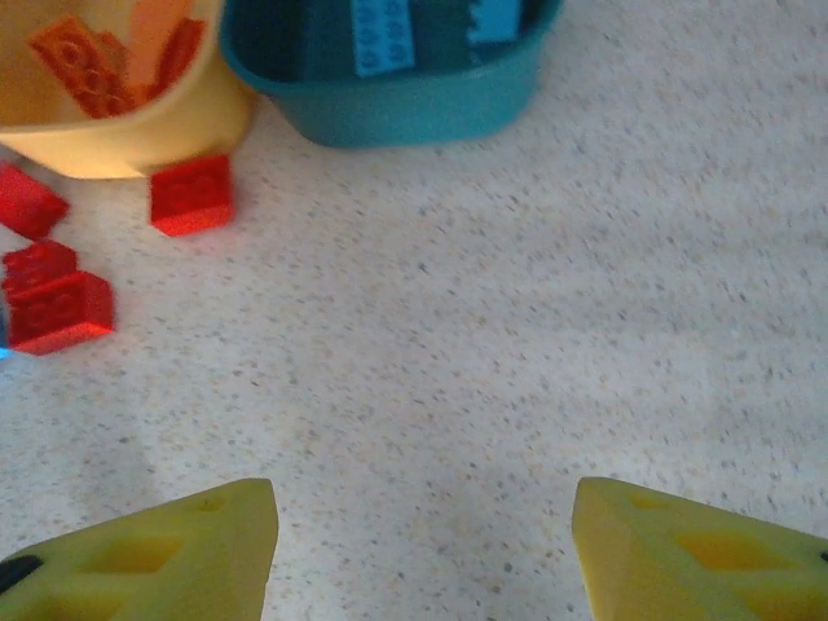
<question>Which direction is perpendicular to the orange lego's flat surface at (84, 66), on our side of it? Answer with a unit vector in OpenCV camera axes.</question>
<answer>[0.21, 0.31, -0.93]</answer>
